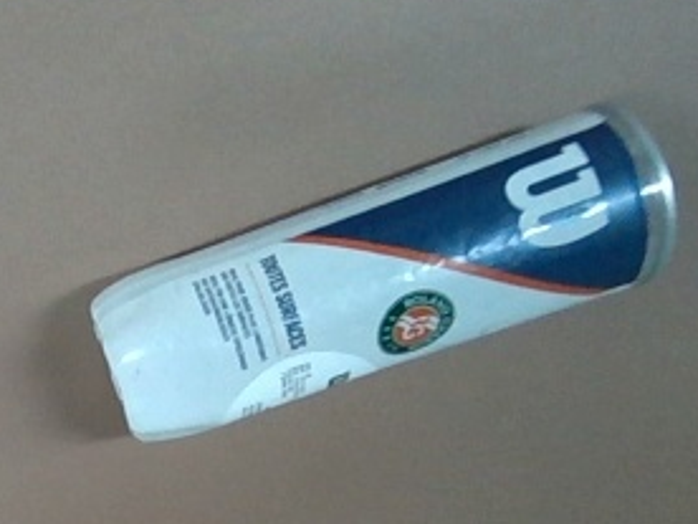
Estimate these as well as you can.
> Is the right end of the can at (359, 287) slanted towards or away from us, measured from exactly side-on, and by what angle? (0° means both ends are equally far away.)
Away by 15°
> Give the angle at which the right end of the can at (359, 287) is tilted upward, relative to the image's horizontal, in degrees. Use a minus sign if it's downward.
20
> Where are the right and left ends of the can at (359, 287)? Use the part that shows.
(670, 174) and (111, 376)
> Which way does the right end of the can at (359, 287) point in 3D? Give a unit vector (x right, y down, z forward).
x=0.92, y=-0.32, z=0.25
